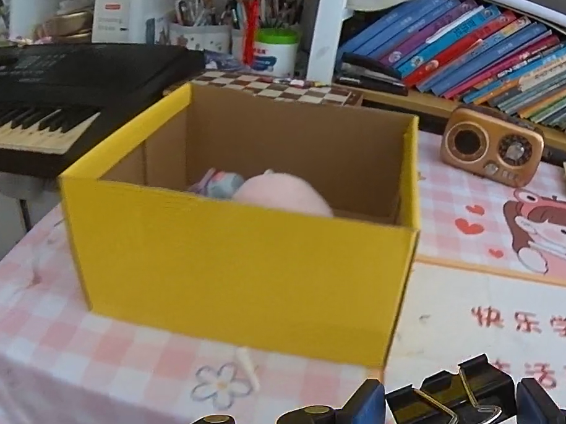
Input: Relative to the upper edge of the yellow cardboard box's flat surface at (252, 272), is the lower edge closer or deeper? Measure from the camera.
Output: Deeper.
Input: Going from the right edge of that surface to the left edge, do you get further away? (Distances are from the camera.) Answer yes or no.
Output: Yes.
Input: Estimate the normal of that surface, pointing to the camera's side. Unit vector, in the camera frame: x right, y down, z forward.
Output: [-0.23, 0.51, -0.83]
